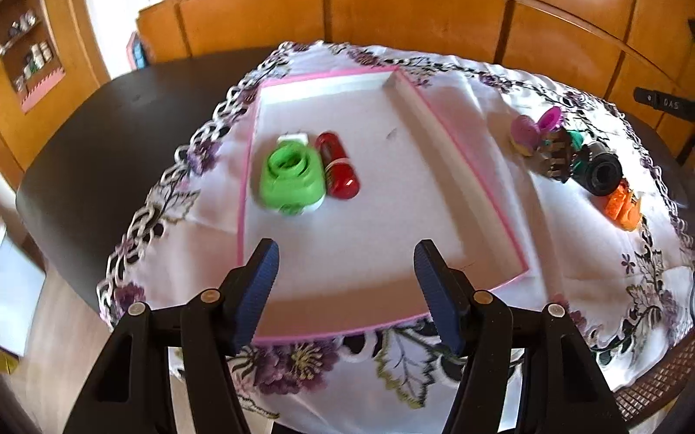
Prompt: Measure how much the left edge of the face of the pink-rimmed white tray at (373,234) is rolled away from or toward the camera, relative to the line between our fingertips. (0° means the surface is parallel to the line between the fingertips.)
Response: 2 degrees away from the camera.

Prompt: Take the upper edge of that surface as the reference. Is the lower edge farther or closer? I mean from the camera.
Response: Closer.

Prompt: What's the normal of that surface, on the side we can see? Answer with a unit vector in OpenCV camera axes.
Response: x=-0.02, y=-0.55, z=-0.83

